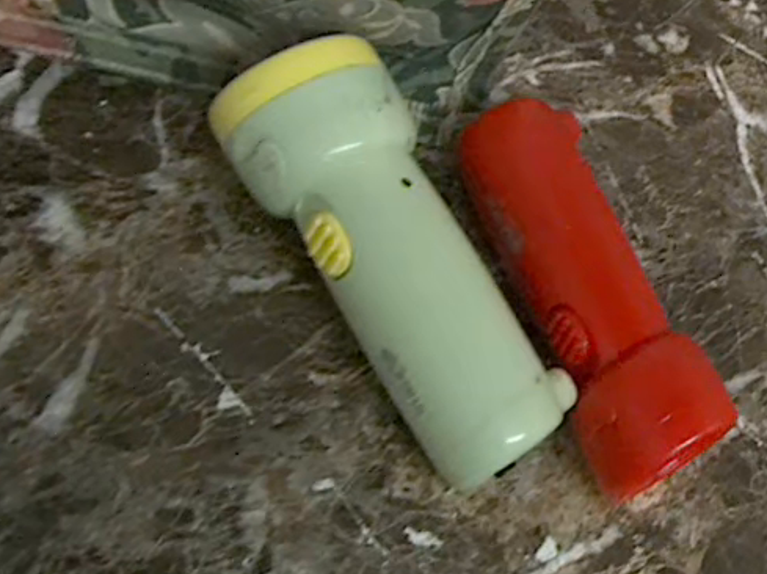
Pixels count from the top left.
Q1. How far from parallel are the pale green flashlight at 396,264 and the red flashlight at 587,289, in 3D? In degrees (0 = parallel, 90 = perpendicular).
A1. 15 deg.

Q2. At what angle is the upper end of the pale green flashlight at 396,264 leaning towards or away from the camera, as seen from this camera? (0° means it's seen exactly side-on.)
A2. Away by 8 deg.

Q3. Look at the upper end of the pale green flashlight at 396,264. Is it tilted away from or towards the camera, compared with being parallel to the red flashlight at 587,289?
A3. Towards.

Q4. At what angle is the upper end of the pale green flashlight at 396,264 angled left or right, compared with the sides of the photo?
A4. Left by 30 deg.

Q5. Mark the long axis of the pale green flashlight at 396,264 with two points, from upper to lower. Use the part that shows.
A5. 274,55 and 512,462

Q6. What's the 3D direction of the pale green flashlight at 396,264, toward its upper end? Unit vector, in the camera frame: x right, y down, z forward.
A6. [-0.50, -0.86, 0.12]

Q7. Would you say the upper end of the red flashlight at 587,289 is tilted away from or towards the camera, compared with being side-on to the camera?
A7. Away.

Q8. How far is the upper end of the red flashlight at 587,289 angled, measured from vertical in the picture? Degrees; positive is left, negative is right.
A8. 27

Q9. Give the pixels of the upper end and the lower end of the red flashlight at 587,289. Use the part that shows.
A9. 493,108 and 679,469

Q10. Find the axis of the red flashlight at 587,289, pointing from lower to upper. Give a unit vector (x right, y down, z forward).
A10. [-0.40, -0.85, 0.36]

